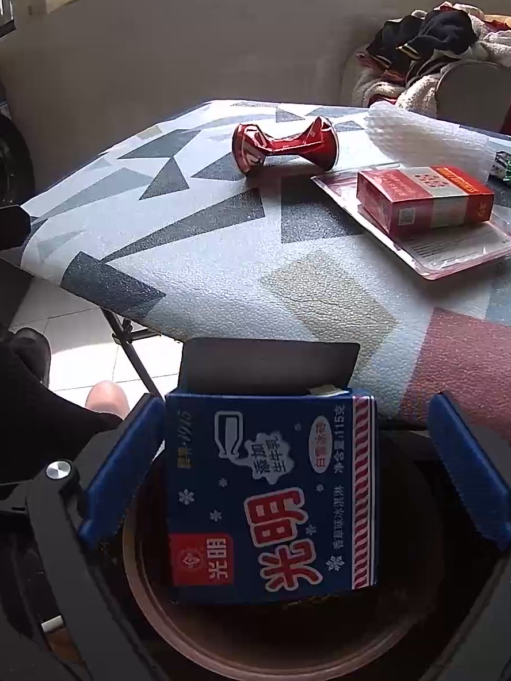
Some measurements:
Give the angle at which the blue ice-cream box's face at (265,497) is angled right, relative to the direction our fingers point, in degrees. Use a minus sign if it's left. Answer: 13
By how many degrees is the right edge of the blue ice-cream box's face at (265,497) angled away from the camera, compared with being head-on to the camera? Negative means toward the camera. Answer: 6
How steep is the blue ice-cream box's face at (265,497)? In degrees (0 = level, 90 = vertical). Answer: 34 deg
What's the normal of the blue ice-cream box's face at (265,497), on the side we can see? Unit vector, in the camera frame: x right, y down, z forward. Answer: x=0.08, y=-0.17, z=-0.98
